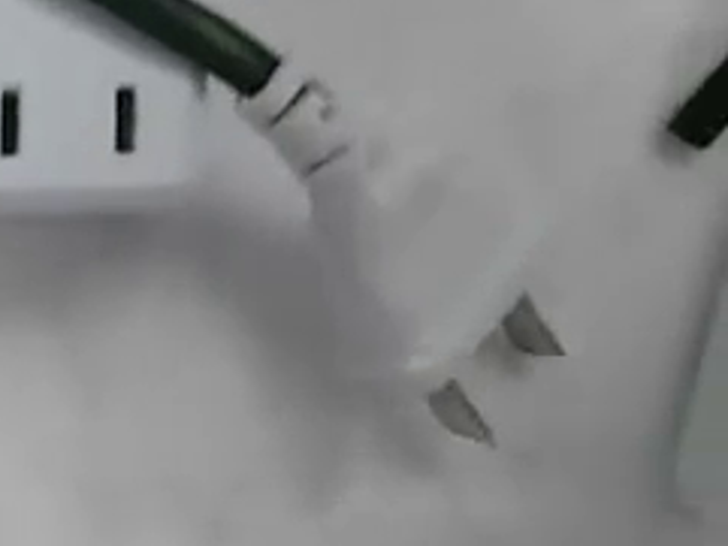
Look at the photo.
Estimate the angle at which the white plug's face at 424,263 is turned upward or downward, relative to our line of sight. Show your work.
Normal (right, down, forward): x=0.35, y=0.20, z=-0.91
Result: down by 12 degrees
